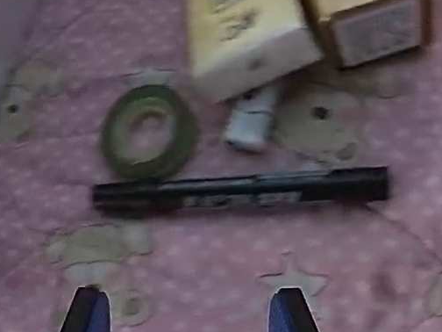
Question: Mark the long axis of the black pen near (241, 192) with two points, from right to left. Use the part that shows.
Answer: (389, 182) and (92, 201)

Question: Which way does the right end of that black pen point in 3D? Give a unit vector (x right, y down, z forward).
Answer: x=0.94, y=-0.08, z=-0.34

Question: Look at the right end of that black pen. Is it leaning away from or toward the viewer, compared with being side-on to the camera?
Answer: Toward the viewer

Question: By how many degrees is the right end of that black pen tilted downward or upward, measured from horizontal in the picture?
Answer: 4° upward

